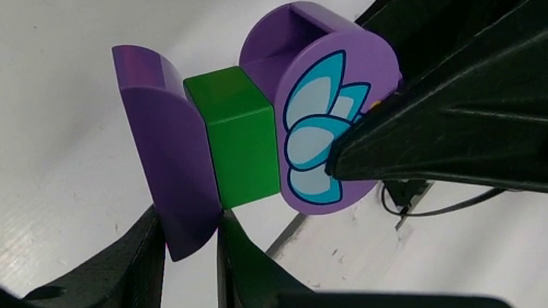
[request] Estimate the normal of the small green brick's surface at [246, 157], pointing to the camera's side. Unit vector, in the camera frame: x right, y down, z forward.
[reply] [0.30, 0.47, -0.83]
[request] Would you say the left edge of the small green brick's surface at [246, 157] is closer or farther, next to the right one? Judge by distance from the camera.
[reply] closer
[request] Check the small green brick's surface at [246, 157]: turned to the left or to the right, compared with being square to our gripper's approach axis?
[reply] right
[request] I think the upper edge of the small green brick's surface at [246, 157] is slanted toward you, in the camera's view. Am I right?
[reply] yes
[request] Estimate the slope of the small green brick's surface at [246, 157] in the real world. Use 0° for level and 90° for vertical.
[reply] 29°
